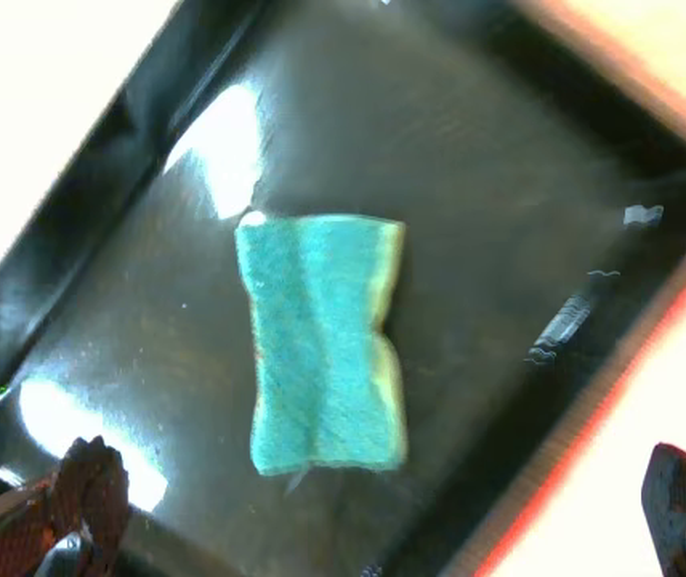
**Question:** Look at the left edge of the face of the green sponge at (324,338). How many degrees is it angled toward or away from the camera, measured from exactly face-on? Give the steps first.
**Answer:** Normal (right, down, forward): x=-0.03, y=0.01, z=-1.00
Result: Away by 4°

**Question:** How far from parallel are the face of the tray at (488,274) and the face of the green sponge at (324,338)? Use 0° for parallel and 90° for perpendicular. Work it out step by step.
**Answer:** Normal (right, down, forward): x=-0.05, y=0.10, z=-0.99
Other normal: x=-0.03, y=0.01, z=-1.00
Result: 5°

